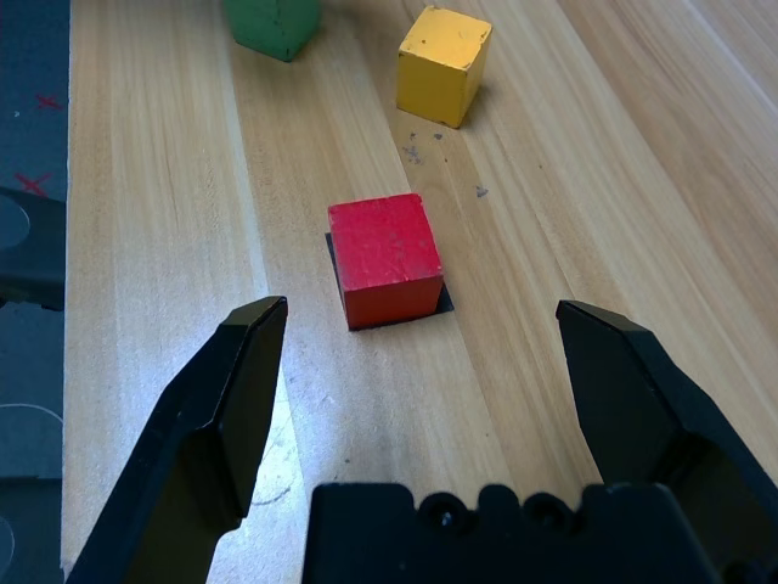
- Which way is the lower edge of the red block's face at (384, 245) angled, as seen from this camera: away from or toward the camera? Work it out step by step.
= Normal (right, down, forward): [0.04, -0.41, -0.91]
Result: toward
